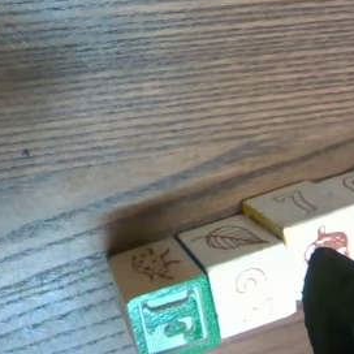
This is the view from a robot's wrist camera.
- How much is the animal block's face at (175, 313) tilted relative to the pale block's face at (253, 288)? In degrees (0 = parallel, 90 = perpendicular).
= 0 degrees
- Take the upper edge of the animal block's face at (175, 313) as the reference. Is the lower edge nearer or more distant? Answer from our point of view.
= More distant
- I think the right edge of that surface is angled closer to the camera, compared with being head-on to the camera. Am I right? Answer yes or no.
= No
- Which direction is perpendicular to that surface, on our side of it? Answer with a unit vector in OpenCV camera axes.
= x=0.35, y=0.27, z=-0.89
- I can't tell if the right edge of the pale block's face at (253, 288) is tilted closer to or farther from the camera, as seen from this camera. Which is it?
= Farther
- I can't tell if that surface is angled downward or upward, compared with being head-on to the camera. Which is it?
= Down
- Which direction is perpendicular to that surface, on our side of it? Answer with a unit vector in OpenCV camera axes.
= x=0.36, y=0.28, z=-0.89
